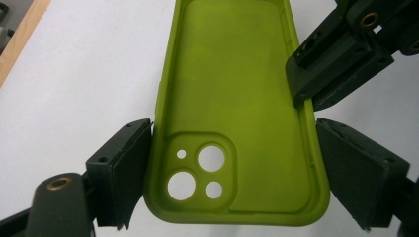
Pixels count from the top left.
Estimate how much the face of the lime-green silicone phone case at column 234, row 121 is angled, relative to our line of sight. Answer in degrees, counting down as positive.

-27

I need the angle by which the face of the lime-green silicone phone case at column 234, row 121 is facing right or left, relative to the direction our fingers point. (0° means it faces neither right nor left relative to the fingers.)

left by 1°

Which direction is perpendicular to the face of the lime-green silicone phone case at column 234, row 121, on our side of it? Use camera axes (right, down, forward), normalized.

x=-0.01, y=-0.46, z=-0.89

